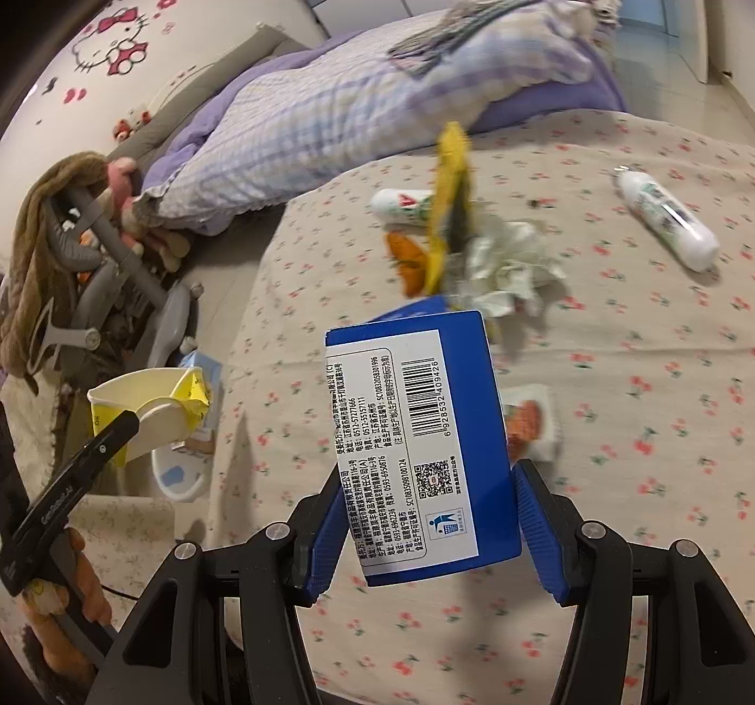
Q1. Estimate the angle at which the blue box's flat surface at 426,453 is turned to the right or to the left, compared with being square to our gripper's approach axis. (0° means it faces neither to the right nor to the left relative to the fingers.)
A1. 7 degrees right

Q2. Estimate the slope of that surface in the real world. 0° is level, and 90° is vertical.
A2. 28 degrees

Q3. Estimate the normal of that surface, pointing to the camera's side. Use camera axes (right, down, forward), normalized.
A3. [-0.06, -0.25, -0.97]

